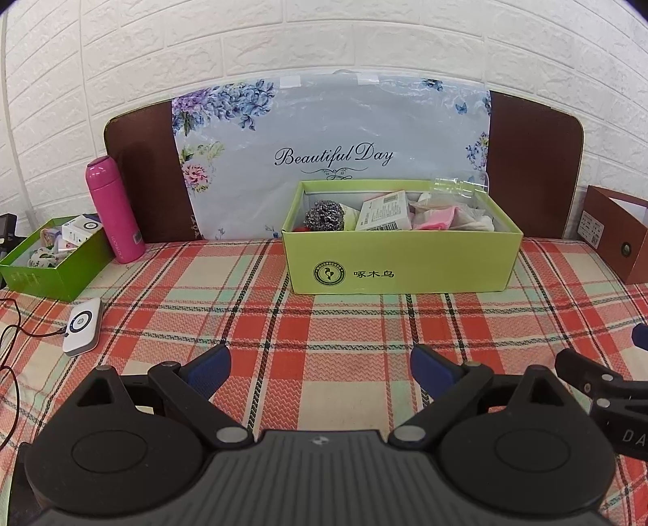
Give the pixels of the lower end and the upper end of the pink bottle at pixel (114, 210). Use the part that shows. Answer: (134, 261) and (97, 158)
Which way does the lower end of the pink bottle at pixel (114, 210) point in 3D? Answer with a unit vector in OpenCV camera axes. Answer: x=0.04, y=0.80, z=0.60
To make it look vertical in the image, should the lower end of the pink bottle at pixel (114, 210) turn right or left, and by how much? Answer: turn it left by 20°
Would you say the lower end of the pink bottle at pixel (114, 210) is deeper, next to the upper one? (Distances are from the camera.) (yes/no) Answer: yes
